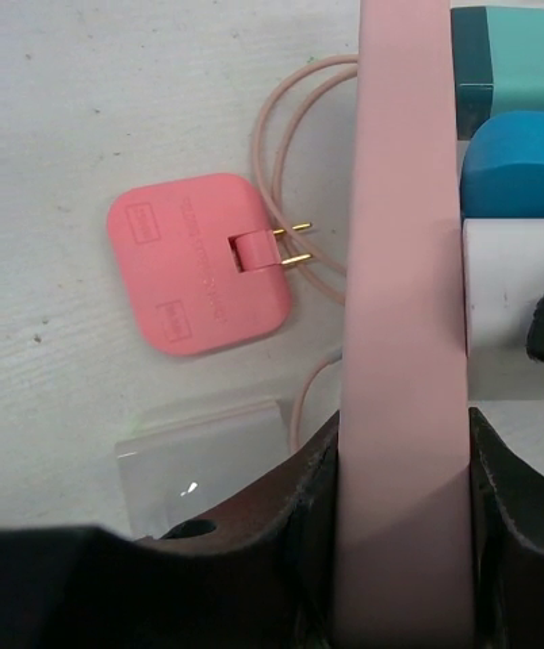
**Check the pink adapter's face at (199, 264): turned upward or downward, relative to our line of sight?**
Up

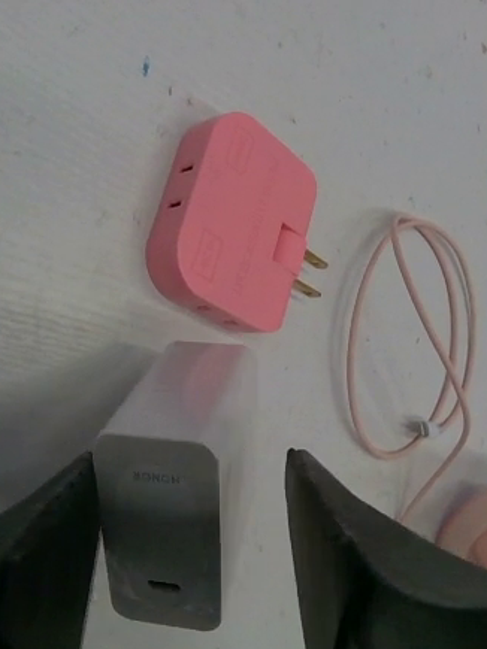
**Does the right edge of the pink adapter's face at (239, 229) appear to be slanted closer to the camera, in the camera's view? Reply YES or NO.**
NO

